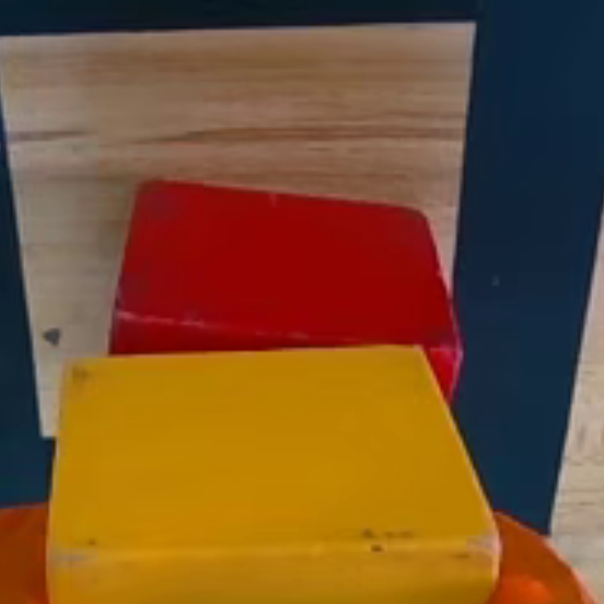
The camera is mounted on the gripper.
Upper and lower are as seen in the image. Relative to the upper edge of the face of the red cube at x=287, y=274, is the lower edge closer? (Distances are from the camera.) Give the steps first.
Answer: Normal (right, down, forward): x=0.12, y=-0.89, z=-0.44
Result: yep
